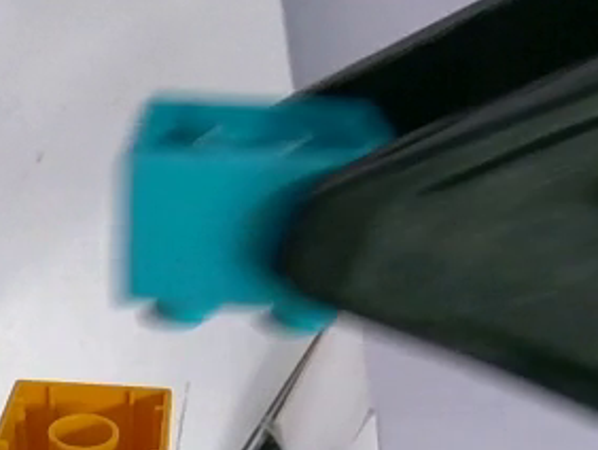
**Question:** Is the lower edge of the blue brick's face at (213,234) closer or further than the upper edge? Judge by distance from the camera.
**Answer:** further

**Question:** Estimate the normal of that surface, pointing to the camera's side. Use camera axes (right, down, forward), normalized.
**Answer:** x=0.09, y=0.23, z=-0.97

